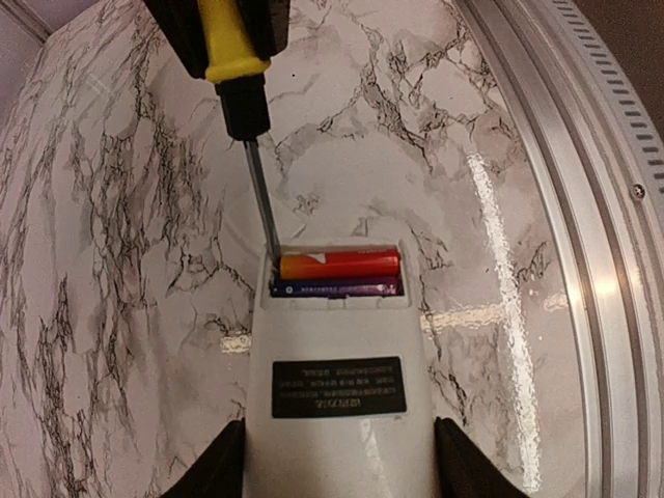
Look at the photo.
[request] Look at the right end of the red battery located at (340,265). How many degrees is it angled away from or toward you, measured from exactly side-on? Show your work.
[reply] Ends: right (400,262); left (280,268)
Axis, left to right (right, down, forward): [1.00, -0.04, 0.02]
Result: away by 2 degrees
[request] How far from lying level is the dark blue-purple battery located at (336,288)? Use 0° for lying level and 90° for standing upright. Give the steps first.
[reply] Ends: left (271,290); right (401,285)
Axis, right to left (right, down, forward): [-1.00, 0.03, -0.05]
Up: [-0.22, -0.28, -0.93]
Result: 15 degrees
